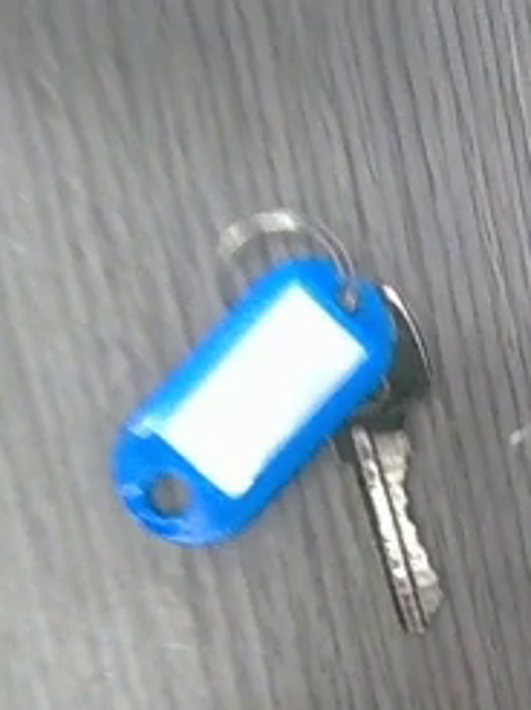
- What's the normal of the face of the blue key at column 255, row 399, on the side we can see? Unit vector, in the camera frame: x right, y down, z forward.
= [-0.08, -0.17, -0.98]
